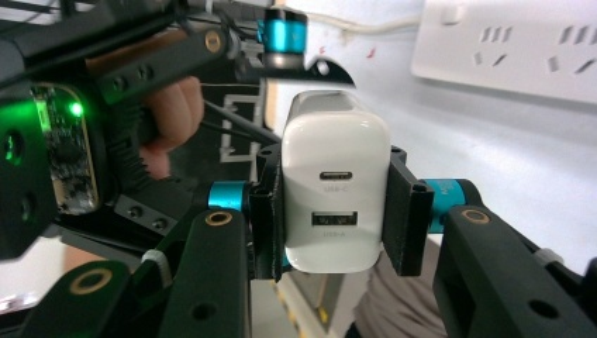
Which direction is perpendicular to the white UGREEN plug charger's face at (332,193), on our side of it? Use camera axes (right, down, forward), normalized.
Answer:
[-0.02, 0.33, -0.94]
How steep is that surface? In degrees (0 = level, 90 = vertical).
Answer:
60 degrees
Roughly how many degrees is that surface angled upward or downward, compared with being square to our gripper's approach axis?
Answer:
downward by 1 degree
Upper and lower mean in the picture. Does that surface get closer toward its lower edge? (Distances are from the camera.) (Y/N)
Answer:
N
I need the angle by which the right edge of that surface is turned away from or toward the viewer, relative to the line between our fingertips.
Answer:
toward the viewer by 2 degrees
